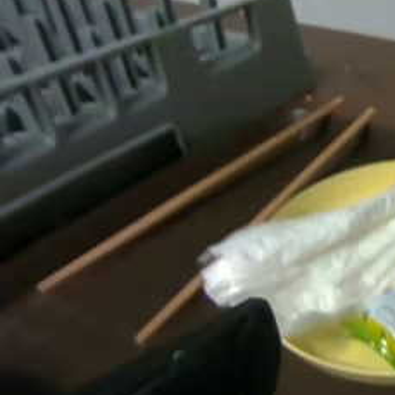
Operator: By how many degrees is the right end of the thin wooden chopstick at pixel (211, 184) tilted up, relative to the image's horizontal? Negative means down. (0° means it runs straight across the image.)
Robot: 31
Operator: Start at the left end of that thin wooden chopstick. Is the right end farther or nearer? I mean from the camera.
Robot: Farther.
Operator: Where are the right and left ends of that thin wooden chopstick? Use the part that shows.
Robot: (345, 103) and (37, 289)
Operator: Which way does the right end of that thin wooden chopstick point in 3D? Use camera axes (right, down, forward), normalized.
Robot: [0.76, -0.53, 0.39]
